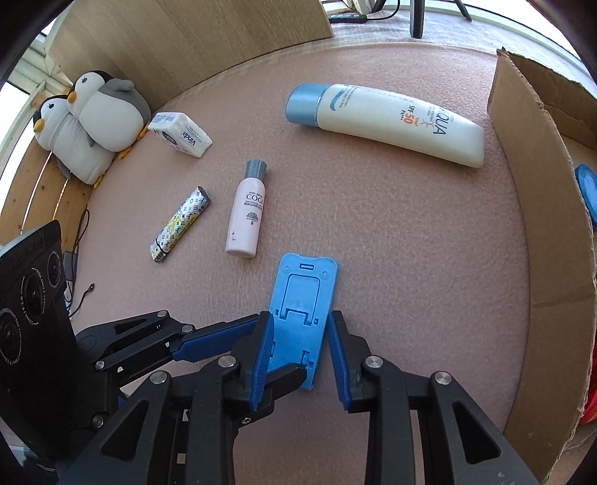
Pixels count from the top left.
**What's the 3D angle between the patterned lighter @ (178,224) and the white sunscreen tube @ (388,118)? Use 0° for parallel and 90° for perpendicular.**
67 degrees

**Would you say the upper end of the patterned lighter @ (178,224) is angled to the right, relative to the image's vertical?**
yes

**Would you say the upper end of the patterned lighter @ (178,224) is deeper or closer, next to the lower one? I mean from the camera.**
closer

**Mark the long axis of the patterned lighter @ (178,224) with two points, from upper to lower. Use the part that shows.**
(206,191) and (152,259)

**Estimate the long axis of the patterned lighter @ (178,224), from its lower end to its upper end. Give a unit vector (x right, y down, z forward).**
x=0.73, y=-0.68, z=-0.09

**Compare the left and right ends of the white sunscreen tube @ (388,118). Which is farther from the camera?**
left

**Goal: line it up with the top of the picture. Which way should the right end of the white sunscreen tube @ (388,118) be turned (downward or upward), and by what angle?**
turn it 14 degrees up

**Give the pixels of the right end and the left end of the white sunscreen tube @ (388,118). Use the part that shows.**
(486,153) and (285,103)

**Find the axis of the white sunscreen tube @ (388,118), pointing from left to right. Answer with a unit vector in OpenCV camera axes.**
x=0.83, y=0.37, z=-0.42

